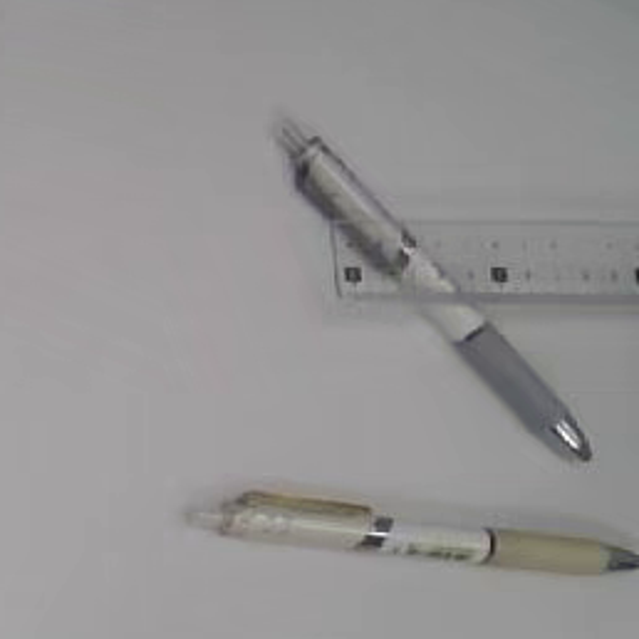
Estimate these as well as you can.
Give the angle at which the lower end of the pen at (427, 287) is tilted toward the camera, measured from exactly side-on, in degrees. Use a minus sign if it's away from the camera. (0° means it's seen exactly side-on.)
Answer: -3
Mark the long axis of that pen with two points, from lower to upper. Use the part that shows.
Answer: (588, 459) and (276, 126)
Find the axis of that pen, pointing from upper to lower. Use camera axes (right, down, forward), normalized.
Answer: (0.65, 0.76, 0.03)
